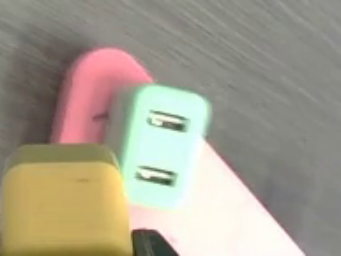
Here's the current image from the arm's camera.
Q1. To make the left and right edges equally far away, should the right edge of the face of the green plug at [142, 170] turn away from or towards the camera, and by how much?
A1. Turn it 23 degrees towards the camera.

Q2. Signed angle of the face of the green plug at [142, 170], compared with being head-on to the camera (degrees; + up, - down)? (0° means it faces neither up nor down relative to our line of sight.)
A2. -8

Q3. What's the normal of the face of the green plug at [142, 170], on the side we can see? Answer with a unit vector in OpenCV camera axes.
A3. x=0.42, y=0.07, z=-0.90

